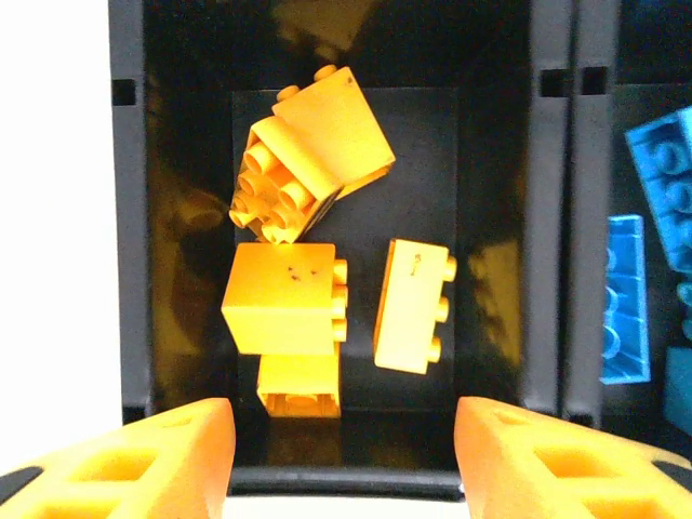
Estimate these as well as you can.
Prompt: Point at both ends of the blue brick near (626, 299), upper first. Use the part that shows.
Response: (626, 215) and (625, 386)

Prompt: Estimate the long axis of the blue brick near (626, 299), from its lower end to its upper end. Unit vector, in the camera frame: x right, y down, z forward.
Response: [-0.06, -0.99, -0.08]

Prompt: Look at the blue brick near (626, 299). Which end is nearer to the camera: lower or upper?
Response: The upper end

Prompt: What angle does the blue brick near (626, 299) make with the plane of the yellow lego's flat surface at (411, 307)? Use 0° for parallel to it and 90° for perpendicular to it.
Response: 2 degrees

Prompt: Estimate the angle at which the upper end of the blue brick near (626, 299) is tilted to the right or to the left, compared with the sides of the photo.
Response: 0 degrees

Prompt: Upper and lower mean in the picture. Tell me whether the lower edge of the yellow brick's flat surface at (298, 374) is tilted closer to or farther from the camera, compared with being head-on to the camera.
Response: Closer to the camera

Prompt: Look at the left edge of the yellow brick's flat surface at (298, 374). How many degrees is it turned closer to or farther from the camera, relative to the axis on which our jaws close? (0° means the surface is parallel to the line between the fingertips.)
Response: Farther from the camera by 1 degree

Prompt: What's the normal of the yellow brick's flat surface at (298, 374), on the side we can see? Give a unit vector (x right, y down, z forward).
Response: [-0.01, -0.46, -0.89]

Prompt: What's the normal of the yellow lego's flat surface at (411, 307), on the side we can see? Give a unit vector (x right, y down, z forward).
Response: [-0.04, 0.06, -1.00]

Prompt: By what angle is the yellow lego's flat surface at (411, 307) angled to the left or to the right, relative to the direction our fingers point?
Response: To the left by 3 degrees

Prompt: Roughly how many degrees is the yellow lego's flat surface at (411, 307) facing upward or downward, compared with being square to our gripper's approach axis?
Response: Upward by 22 degrees

